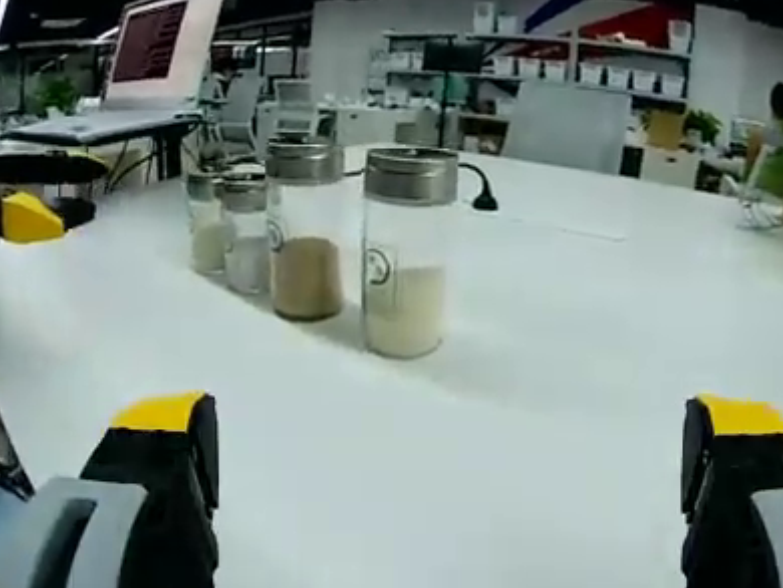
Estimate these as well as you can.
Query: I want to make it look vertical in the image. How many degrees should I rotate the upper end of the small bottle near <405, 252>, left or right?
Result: turn it 4 degrees left
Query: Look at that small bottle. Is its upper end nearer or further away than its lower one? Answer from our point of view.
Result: nearer
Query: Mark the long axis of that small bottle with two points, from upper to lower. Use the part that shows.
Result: <414, 147> and <399, 357>
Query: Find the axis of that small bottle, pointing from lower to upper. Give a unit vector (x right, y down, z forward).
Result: x=0.06, y=-0.92, z=-0.38
